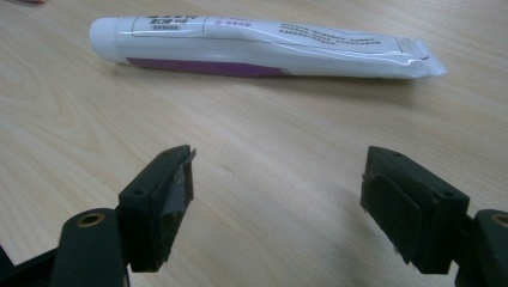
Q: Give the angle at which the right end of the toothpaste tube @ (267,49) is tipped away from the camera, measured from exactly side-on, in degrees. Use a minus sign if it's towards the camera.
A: -13
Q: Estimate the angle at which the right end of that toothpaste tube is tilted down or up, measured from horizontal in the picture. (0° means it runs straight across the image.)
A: 4° down
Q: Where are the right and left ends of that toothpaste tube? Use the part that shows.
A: (449,62) and (90,39)
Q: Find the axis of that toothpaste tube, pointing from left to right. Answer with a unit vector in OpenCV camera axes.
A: (0.98, 0.12, -0.17)
